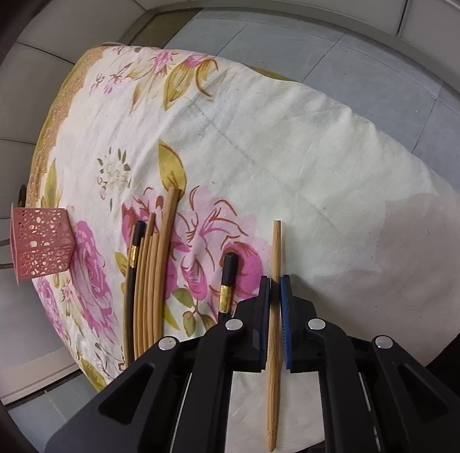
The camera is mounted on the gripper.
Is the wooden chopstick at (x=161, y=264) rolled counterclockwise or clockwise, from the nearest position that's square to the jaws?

clockwise

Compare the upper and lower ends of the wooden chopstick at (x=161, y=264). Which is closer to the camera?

the upper end

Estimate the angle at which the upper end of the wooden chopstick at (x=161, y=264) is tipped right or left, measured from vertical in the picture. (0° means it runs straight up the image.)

6 degrees right

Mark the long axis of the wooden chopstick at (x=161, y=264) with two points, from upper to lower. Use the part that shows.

(x=174, y=187) and (x=157, y=343)

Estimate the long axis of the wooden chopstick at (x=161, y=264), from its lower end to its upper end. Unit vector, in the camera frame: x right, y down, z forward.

x=0.23, y=-0.96, z=-0.13

